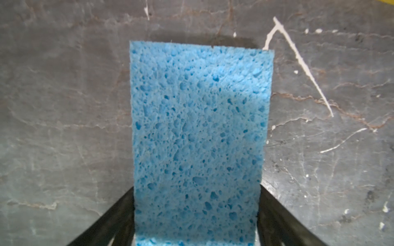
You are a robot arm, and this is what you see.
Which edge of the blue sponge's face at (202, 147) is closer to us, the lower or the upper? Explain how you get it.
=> Normal (right, down, forward): x=0.00, y=0.13, z=-0.99
Result: The upper edge
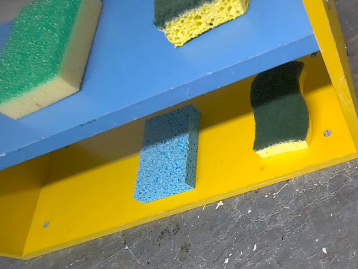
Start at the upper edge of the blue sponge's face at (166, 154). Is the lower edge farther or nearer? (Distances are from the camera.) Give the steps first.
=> Normal (right, down, forward): x=-0.66, y=-0.52, z=-0.54
Result: Nearer
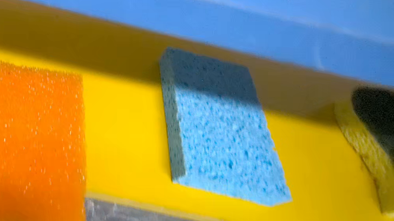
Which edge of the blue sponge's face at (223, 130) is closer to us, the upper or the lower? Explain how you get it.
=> Normal (right, down, forward): x=0.57, y=-0.55, z=-0.61
Result: The lower edge
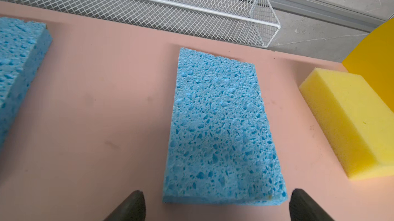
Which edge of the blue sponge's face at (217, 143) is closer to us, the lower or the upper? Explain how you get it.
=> Normal (right, down, forward): x=0.17, y=-0.59, z=-0.79
Result: The lower edge
